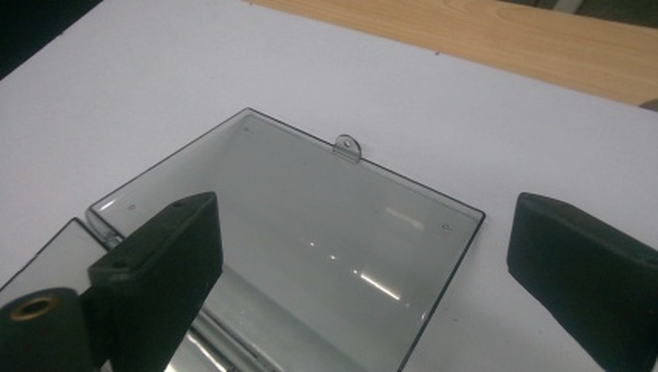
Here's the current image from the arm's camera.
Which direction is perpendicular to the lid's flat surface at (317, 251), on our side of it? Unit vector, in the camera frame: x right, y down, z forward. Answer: x=-0.20, y=-0.49, z=-0.85
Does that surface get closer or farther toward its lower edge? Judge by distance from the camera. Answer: closer
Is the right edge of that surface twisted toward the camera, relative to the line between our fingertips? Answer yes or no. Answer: yes
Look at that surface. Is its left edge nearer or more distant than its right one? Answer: more distant
